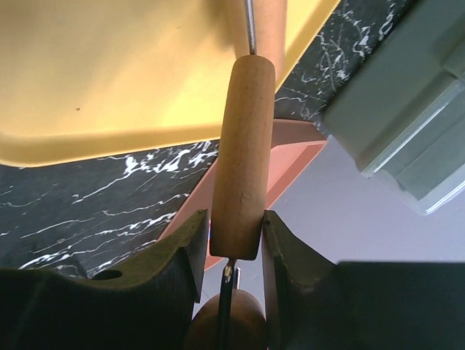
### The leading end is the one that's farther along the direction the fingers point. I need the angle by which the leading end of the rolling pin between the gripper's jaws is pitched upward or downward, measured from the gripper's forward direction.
up by 25 deg

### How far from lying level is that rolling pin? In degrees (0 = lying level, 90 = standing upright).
43 deg

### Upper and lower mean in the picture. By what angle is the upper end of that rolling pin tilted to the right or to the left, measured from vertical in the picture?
right by 7 deg

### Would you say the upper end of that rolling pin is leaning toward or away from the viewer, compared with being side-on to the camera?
away

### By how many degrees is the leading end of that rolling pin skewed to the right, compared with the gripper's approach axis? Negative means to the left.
7

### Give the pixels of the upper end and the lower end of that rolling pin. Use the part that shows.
x=262, y=12 and x=232, y=259

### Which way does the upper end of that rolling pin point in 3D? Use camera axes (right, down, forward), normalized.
[0.12, -0.96, 0.27]

